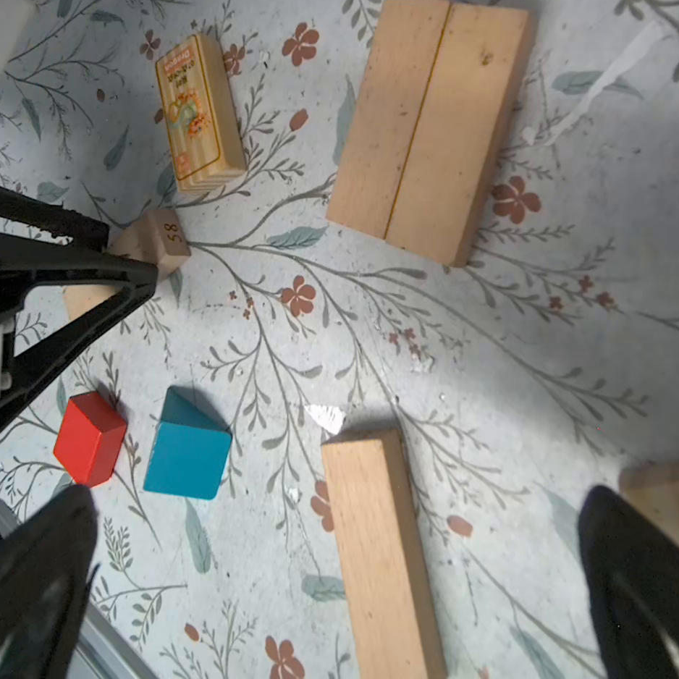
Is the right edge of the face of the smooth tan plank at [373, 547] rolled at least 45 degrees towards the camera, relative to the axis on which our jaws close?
no
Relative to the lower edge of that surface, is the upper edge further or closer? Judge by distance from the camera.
closer
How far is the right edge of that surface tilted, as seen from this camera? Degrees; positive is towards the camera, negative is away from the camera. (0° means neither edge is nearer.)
28
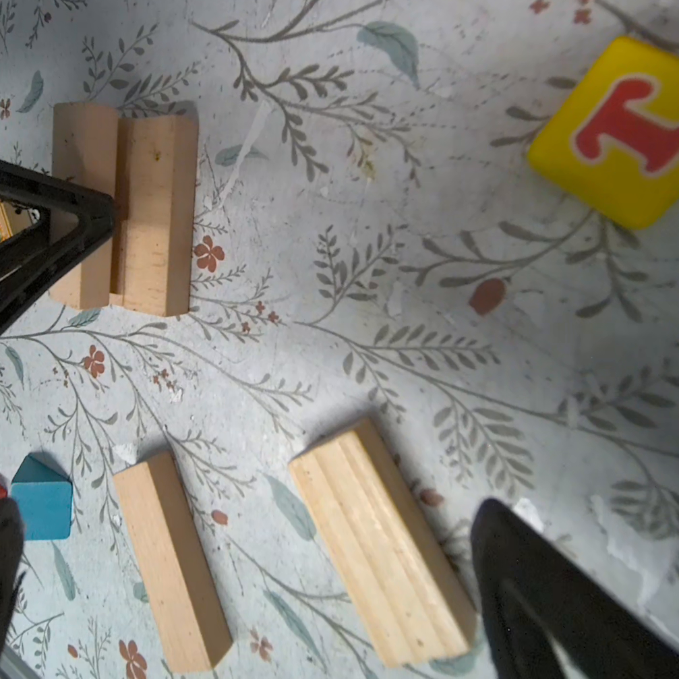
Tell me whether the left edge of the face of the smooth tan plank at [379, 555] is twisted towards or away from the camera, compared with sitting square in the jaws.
away
